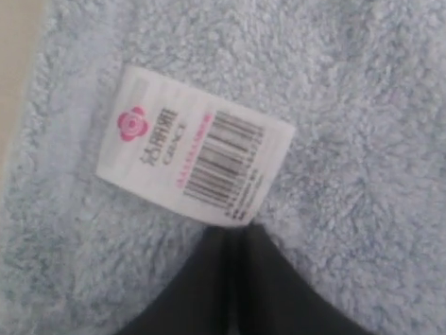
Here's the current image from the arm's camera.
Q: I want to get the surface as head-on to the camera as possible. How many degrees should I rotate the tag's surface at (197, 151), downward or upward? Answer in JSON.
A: {"turn": "down", "degrees": 2}
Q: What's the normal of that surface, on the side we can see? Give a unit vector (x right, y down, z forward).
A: x=0.07, y=-0.01, z=-1.00
